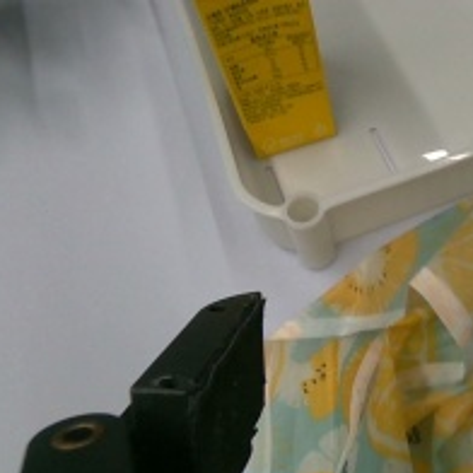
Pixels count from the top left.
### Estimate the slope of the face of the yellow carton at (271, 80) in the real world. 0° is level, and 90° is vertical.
88 degrees

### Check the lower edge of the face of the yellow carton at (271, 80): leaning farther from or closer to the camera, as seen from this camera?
farther from the camera

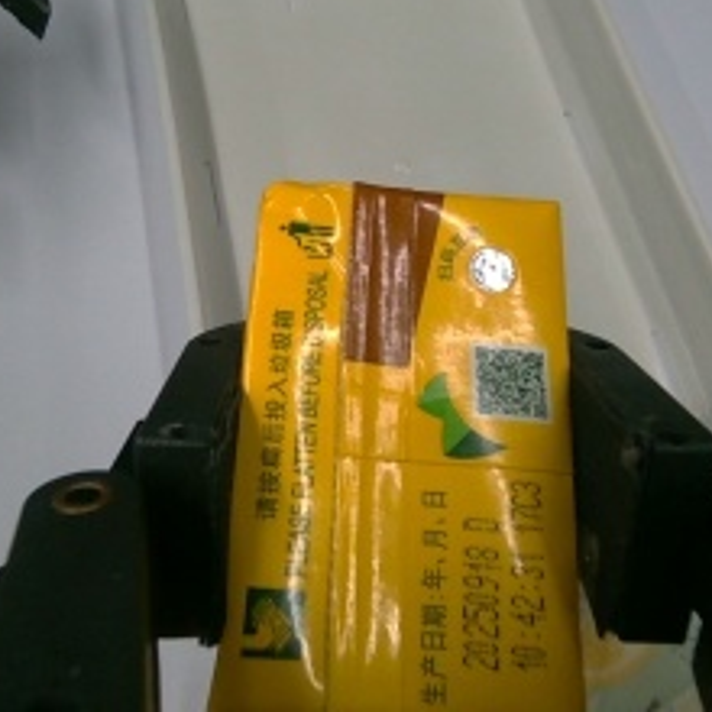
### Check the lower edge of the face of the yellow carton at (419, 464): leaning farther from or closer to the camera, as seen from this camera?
closer to the camera

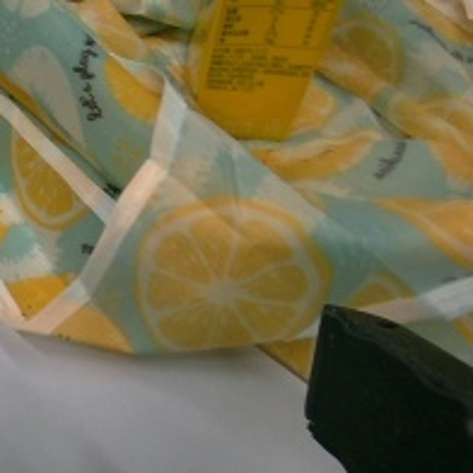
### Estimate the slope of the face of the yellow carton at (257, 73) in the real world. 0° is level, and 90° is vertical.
82 degrees

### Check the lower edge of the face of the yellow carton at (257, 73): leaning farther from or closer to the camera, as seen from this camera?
farther from the camera

